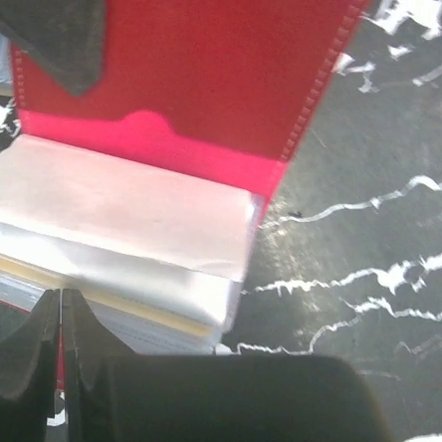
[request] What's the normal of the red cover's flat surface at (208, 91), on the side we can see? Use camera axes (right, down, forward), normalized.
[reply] x=-0.09, y=0.63, z=-0.77
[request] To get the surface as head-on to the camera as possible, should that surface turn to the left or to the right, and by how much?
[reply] turn it to the right by 6°
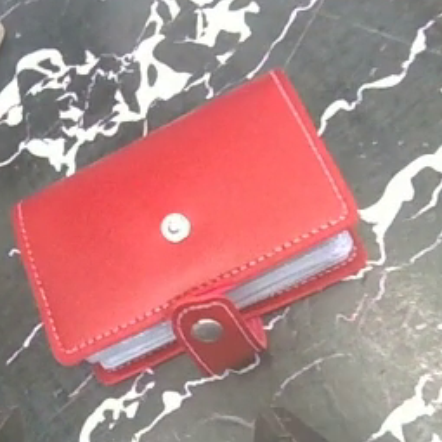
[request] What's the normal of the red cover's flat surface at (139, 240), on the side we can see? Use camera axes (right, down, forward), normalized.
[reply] x=-0.24, y=-0.37, z=-0.90
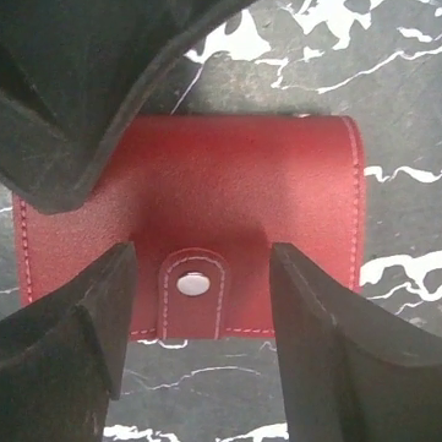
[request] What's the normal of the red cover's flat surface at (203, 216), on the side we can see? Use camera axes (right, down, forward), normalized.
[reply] x=0.09, y=0.17, z=-0.98
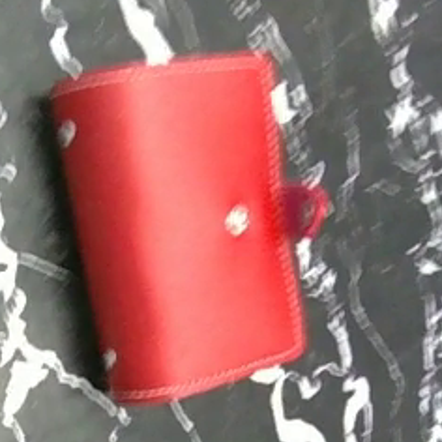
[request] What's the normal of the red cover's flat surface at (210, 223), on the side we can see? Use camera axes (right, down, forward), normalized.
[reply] x=0.66, y=-0.08, z=-0.75
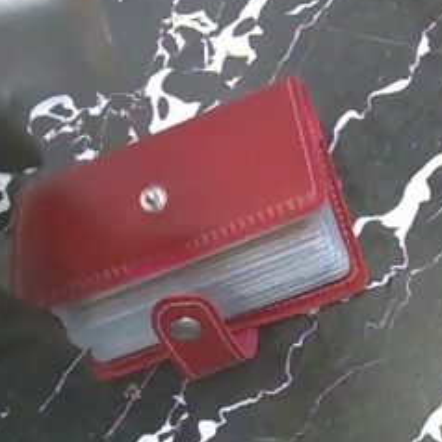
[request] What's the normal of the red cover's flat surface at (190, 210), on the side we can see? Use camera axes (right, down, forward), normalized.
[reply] x=-0.33, y=-0.56, z=-0.76
